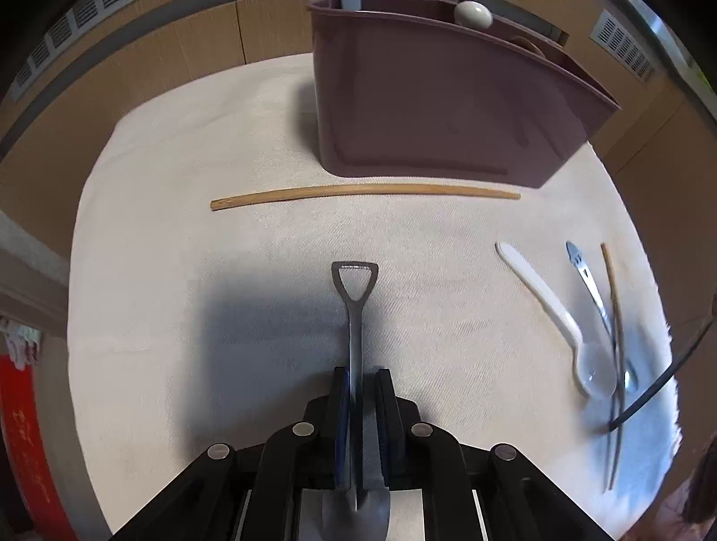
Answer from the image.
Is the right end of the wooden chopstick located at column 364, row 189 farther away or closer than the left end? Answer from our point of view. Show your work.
Ends: right column 520, row 196; left column 209, row 207
Axis, left to right (right, down, forward): (0.99, -0.08, 0.13)
Result: farther away
